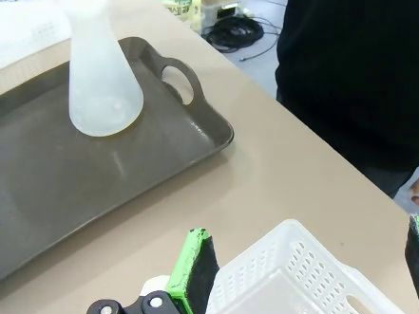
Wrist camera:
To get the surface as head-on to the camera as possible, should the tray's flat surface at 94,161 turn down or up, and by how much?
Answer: turn it 39 degrees down
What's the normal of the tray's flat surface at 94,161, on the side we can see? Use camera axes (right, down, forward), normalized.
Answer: (-0.02, -0.62, -0.79)
